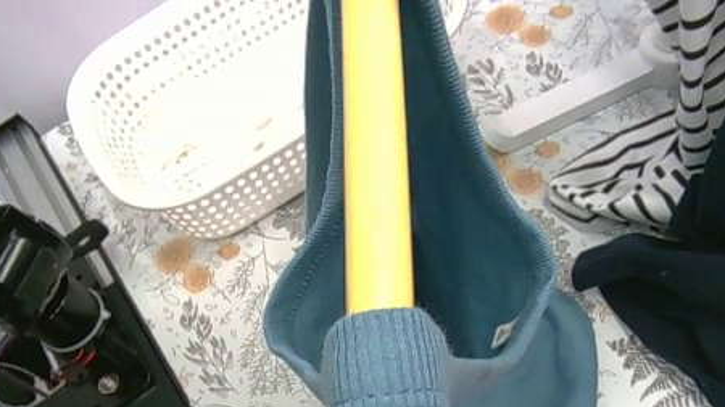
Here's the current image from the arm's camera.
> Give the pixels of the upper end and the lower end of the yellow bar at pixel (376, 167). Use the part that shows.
(374, 0) and (378, 312)
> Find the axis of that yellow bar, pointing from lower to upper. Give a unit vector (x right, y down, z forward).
x=0.00, y=-0.88, z=0.48
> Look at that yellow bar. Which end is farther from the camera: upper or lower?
The upper end
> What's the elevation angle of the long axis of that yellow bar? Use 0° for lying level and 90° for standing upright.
10°
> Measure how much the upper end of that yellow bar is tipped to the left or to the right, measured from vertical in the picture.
To the left by 1°
